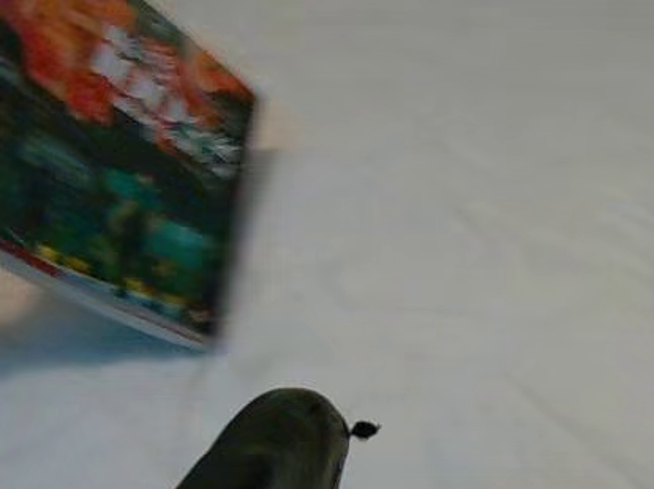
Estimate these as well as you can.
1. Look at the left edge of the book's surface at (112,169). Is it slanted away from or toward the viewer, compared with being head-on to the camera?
toward
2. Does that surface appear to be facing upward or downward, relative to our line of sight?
up
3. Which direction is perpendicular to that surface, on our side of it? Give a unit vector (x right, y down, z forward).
(0.67, -0.38, -0.64)
